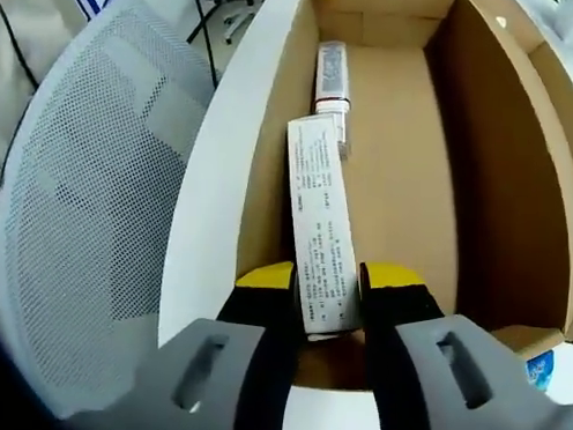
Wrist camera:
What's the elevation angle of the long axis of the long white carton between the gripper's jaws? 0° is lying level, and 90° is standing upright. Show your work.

Ends: upper (309, 117); lower (333, 332)
Axis, lower to upper (right, down, forward): (-0.05, -0.96, 0.26)
Up: (-0.25, -0.24, -0.94)
Result: 0°.

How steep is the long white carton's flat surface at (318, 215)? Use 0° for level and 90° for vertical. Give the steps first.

Normal (right, down, forward): (-0.23, -0.24, -0.94)
Up: (-0.25, -0.24, -0.94)
Result: 1°.

